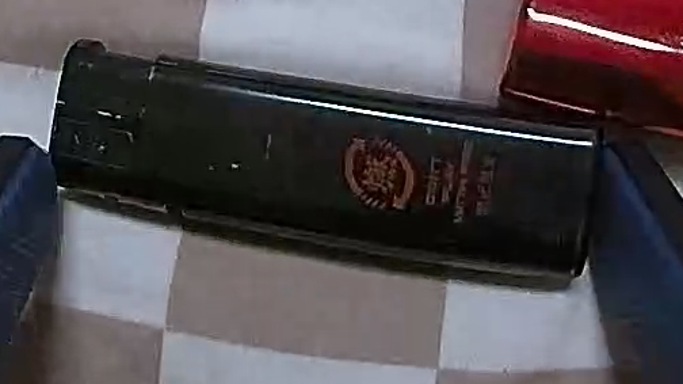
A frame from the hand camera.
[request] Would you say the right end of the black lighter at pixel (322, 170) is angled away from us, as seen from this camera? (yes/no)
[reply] No.
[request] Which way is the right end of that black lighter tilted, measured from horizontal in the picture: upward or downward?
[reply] Down.
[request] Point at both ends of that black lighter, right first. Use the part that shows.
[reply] (595, 214) and (51, 109)
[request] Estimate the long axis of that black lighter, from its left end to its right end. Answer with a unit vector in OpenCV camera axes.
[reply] (0.97, 0.19, -0.14)
